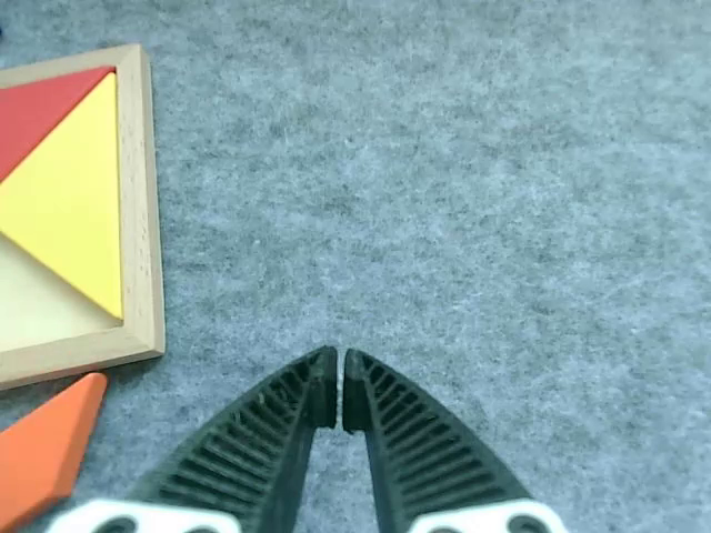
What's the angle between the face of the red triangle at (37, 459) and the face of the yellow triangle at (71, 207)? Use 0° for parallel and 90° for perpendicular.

1 deg

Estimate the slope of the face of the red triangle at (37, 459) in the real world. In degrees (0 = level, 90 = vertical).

3 deg

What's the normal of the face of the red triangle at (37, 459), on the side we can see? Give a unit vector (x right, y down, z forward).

x=-0.04, y=-0.34, z=-0.94

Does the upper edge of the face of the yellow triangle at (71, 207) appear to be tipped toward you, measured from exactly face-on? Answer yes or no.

No

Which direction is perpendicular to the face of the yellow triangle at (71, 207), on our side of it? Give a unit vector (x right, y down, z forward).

x=-0.06, y=-0.35, z=-0.94

